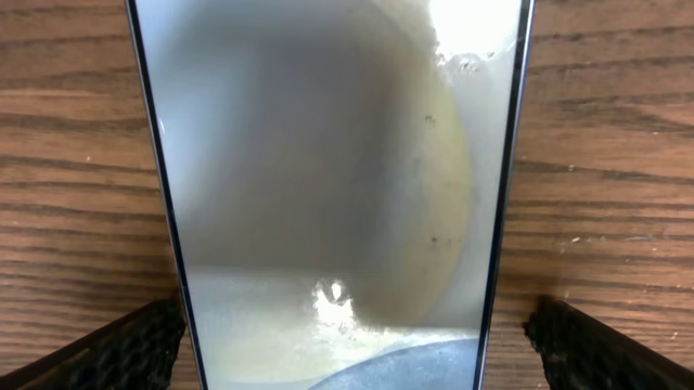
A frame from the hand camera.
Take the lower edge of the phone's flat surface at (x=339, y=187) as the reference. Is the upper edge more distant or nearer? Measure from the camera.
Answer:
Nearer
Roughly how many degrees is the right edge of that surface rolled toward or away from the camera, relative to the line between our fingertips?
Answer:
1 degree away from the camera
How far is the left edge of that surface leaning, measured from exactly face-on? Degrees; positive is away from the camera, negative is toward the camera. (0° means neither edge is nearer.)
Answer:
1
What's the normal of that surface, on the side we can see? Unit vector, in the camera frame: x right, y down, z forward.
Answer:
(0.01, 0.28, -0.96)
